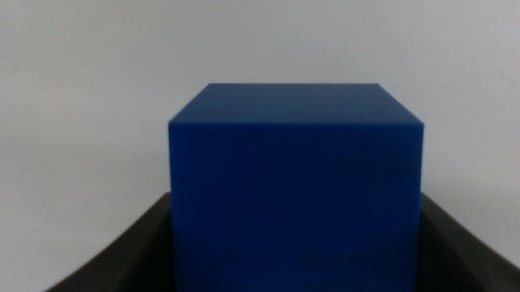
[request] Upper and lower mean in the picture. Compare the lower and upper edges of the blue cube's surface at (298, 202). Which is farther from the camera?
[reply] lower
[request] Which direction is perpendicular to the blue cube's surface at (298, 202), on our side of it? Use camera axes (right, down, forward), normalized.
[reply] x=0.00, y=0.16, z=-0.99
